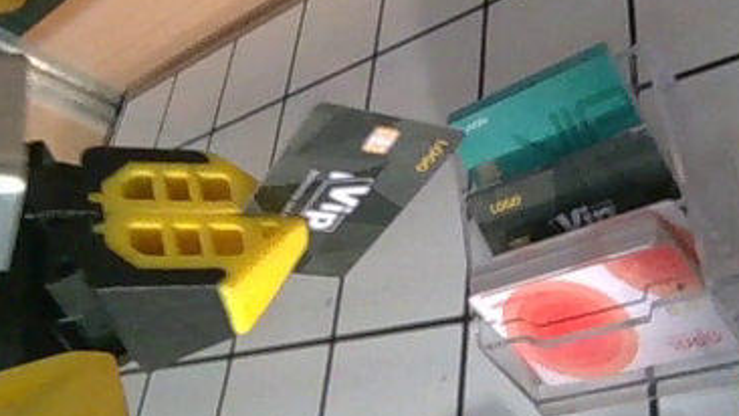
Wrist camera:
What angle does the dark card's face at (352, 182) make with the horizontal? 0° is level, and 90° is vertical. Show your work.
Normal (right, down, forward): [0.20, 0.80, -0.57]
Up: [-0.71, -0.36, -0.61]
Result: 85°
